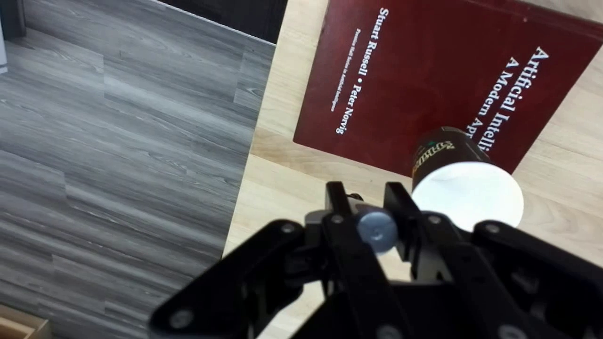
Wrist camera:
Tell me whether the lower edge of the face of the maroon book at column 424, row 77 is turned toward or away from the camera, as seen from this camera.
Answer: Away.
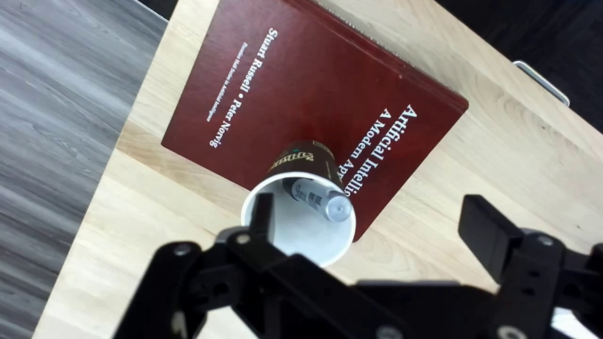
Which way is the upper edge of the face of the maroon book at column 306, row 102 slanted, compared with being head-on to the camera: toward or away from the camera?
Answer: Toward.
